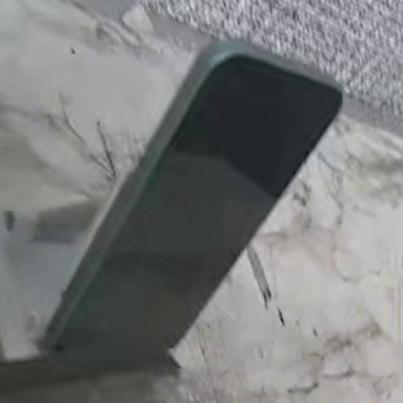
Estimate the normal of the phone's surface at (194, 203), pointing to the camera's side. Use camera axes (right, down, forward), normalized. [0.45, 0.67, -0.59]
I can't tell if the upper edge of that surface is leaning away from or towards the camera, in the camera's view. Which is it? Towards
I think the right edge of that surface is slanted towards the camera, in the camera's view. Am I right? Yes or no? No
